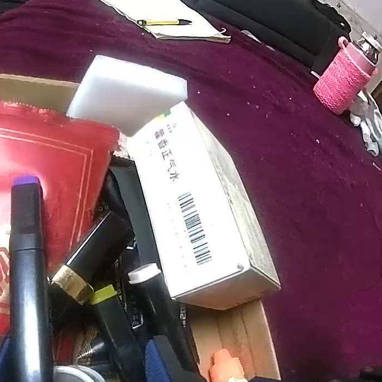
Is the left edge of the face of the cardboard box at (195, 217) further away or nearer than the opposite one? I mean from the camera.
further away
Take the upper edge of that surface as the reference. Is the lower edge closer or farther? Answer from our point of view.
closer
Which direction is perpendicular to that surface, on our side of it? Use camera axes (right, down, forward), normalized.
x=-0.25, y=-0.45, z=-0.86
